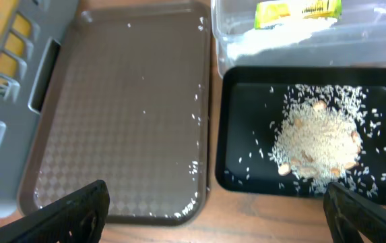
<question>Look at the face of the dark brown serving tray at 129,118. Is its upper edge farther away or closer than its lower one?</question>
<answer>Farther away.</answer>
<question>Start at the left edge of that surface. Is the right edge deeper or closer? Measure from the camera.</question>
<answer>Closer.</answer>
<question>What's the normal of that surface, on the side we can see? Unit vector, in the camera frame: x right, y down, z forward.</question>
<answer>x=-0.20, y=-0.32, z=-0.92</answer>
